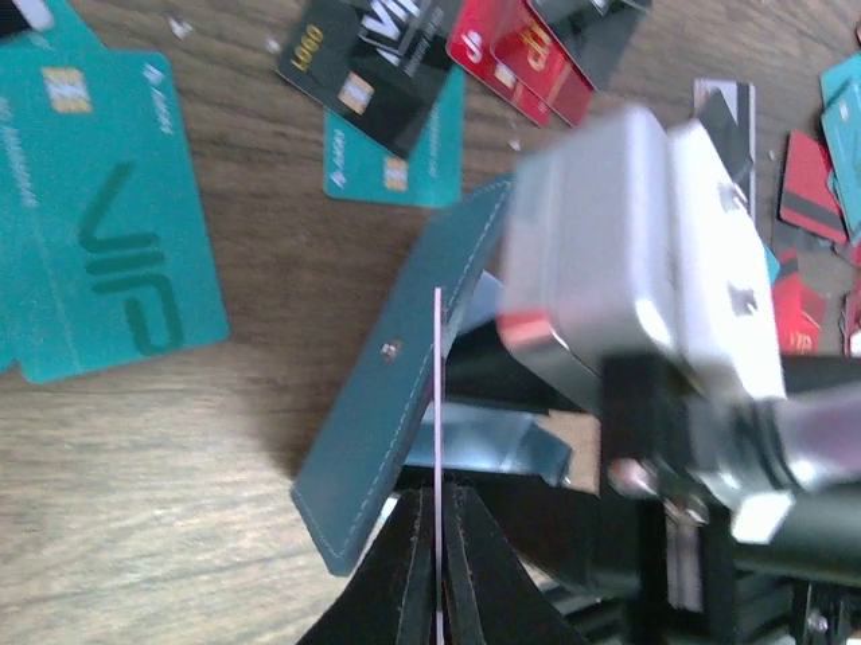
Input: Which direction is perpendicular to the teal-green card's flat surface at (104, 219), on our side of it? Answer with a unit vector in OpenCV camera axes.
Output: x=0.51, y=0.09, z=-0.85
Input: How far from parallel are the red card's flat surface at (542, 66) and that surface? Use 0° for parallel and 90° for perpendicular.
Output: 2 degrees
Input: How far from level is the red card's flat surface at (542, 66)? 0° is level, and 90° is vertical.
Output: 1 degree
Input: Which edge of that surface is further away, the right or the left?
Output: right
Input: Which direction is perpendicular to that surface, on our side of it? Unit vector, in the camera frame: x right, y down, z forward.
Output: x=0.50, y=0.12, z=-0.86
